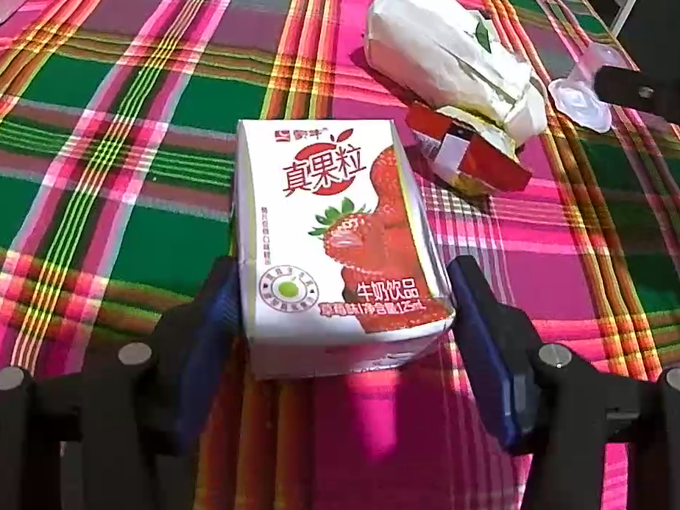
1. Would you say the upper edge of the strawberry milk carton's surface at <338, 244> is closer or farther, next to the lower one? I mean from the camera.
farther
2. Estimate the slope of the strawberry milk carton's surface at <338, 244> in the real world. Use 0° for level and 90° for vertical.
7°
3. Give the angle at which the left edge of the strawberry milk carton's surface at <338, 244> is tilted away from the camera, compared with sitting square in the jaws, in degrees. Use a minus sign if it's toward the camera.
-6
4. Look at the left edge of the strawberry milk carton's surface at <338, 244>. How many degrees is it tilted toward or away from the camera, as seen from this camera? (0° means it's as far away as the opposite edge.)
7° toward
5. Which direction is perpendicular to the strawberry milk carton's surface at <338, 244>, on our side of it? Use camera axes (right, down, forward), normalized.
x=0.11, y=-0.45, z=-0.89
